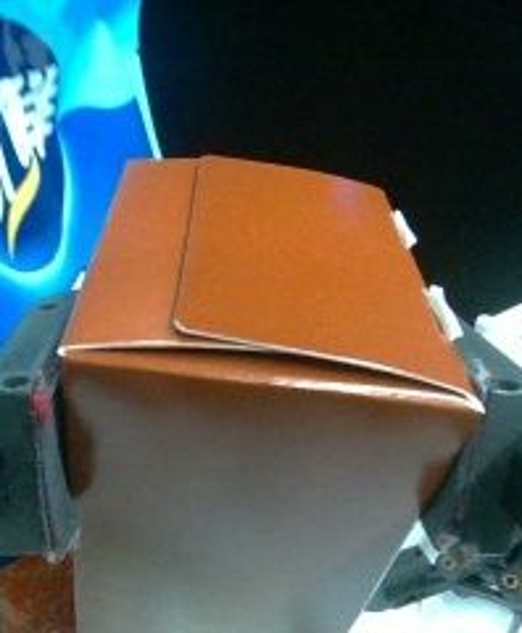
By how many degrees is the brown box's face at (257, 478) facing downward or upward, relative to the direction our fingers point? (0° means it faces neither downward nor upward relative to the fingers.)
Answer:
16° down
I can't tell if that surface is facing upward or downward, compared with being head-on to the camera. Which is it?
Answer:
down
